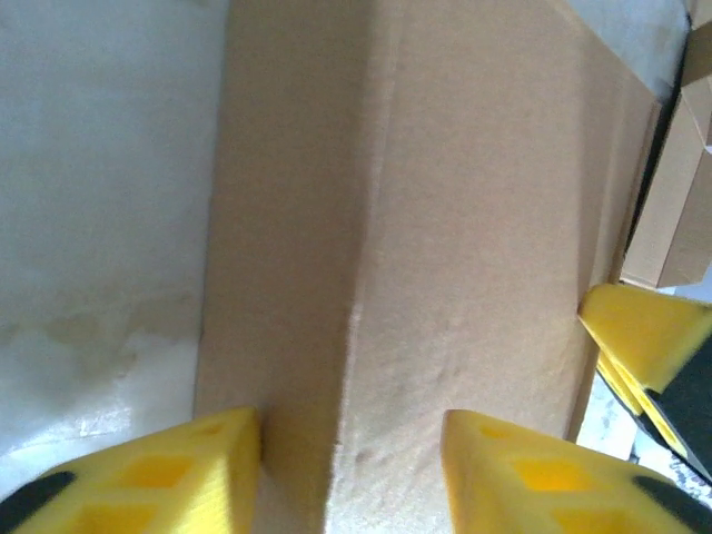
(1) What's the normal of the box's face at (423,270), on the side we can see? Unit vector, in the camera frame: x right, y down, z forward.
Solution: (0.70, 0.17, -0.70)
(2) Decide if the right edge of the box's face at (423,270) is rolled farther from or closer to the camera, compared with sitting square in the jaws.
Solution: Farther from the camera
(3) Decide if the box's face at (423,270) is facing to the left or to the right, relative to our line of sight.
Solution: To the right
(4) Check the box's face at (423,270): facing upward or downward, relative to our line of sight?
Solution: Downward
